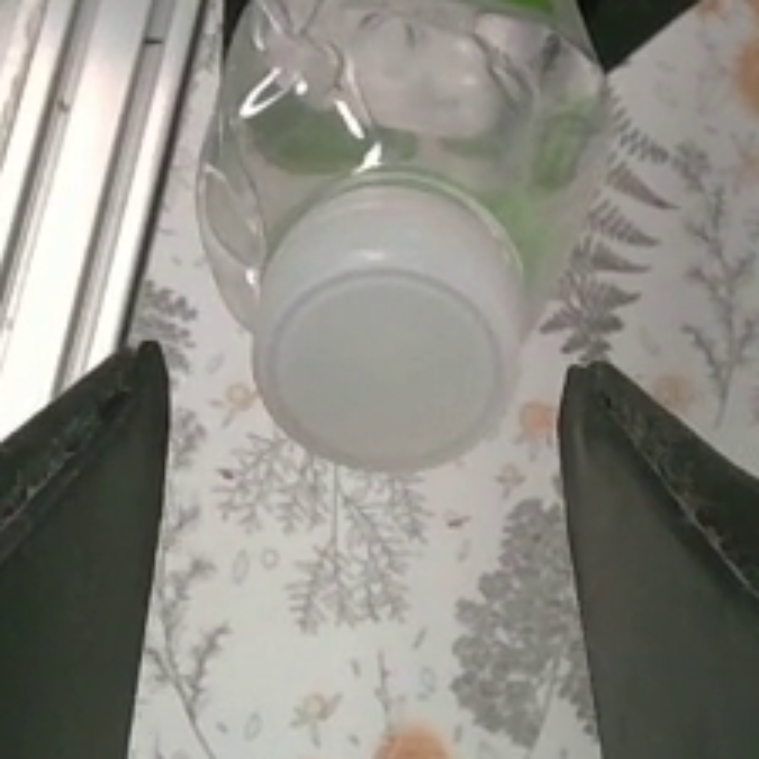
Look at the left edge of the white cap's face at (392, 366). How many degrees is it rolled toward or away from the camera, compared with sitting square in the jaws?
4 deg toward.
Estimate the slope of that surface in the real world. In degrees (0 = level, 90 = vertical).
43 deg.
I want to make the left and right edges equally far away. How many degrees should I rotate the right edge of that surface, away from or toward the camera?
Turn it 5 deg toward the camera.
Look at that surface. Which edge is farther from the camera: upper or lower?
Lower.
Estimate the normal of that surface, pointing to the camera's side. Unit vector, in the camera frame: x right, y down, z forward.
(0.06, 0.56, -0.83)
